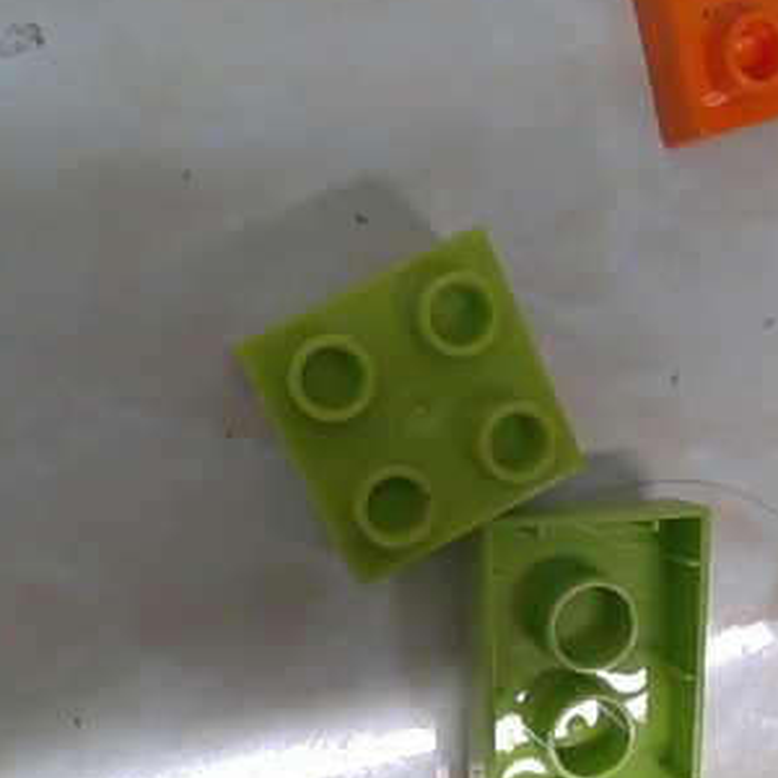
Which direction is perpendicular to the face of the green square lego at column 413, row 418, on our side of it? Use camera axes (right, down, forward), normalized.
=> x=0.16, y=-0.01, z=-0.99
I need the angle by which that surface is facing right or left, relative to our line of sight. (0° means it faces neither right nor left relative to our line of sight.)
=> 11 degrees right
